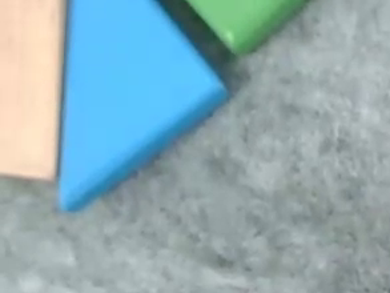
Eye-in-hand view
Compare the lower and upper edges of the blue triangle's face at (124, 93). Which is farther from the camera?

Upper.

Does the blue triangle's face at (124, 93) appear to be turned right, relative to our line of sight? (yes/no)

No.

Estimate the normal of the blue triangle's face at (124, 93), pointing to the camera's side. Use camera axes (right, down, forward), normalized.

x=-0.24, y=-0.12, z=-0.96

